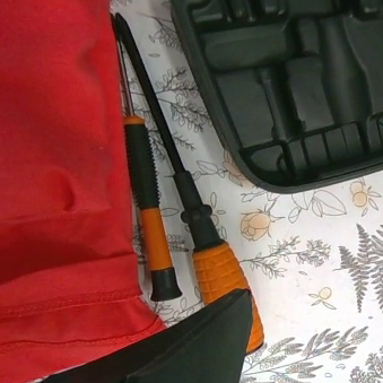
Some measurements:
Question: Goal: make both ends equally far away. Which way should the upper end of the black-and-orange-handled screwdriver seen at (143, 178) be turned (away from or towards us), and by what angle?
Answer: turn it 6° towards us

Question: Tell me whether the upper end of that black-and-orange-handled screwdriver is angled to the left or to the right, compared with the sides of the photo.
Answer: to the left

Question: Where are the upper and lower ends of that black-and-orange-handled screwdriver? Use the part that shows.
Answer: (118, 42) and (167, 300)

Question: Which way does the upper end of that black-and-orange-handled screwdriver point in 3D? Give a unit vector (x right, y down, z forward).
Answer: x=-0.15, y=-0.99, z=0.06

